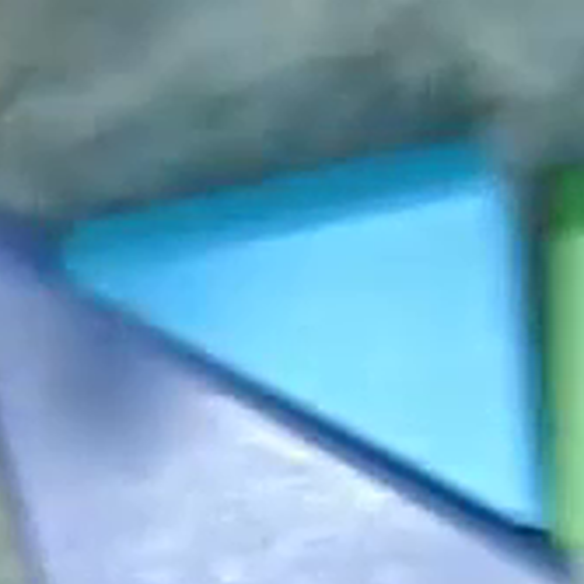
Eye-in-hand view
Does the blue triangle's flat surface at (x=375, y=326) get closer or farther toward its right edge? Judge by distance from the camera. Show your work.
Normal (right, down, forward): [0.09, 0.45, -0.89]
Result: Farther
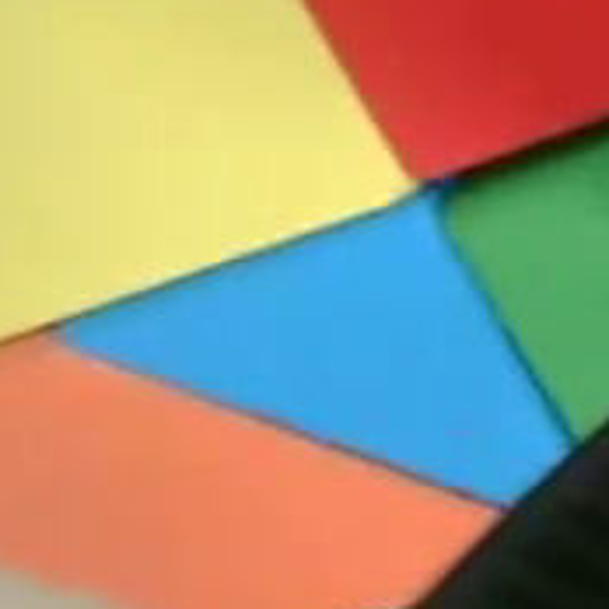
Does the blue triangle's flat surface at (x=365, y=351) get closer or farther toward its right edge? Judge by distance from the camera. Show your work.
Normal (right, down, forward): [-0.43, 0.50, -0.75]
Result: Closer
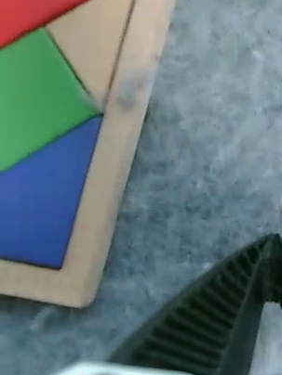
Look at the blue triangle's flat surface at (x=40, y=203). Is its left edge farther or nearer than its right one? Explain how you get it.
Normal (right, down, forward): [-0.31, -0.11, -0.95]
Result: Farther
